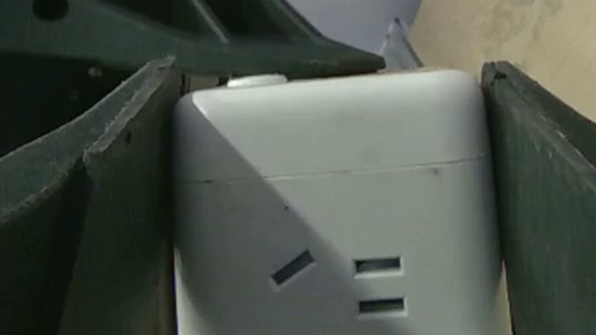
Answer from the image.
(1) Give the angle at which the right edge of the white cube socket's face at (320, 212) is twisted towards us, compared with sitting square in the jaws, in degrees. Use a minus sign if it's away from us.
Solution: 3
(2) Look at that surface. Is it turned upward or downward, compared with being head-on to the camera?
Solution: downward
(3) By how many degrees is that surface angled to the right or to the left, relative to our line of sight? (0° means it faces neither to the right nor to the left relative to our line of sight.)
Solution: 4° to the left
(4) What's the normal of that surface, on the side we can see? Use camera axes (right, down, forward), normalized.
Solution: (-0.10, 0.22, -0.97)
